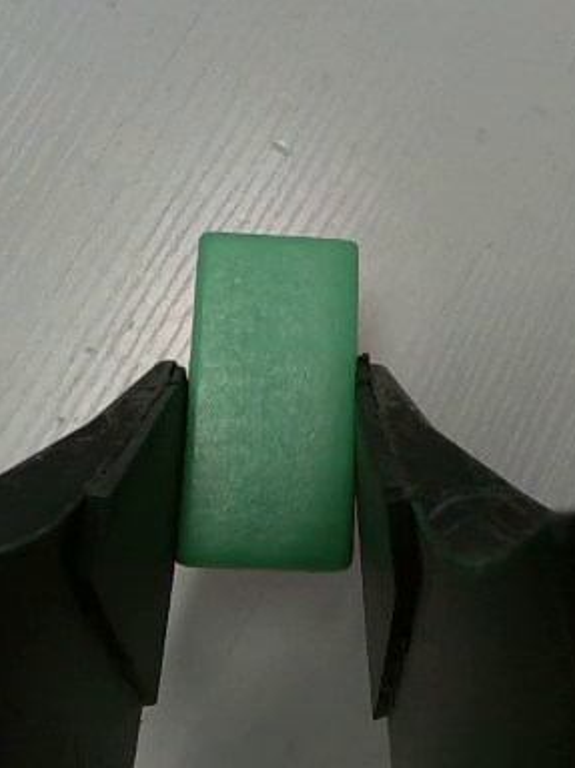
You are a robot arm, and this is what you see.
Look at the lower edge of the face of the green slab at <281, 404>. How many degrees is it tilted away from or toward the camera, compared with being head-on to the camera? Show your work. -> Normal (right, down, forward): x=0.04, y=-0.14, z=-0.99
Result: 7 degrees toward the camera.
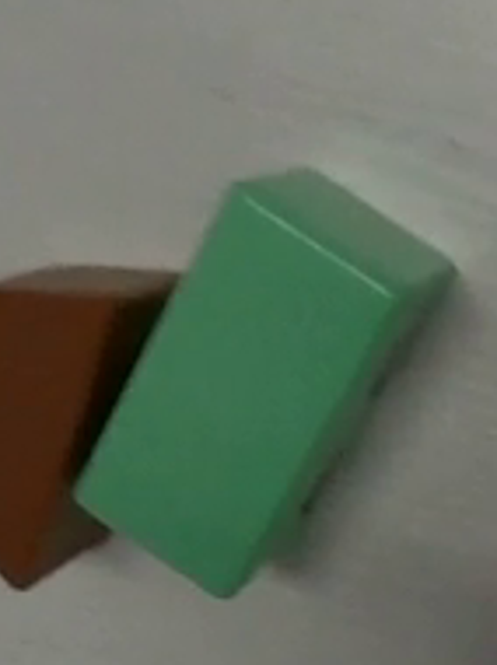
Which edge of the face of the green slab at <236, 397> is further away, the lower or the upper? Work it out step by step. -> Normal (right, down, forward): x=-0.36, y=0.17, z=-0.92
Result: The lower edge.
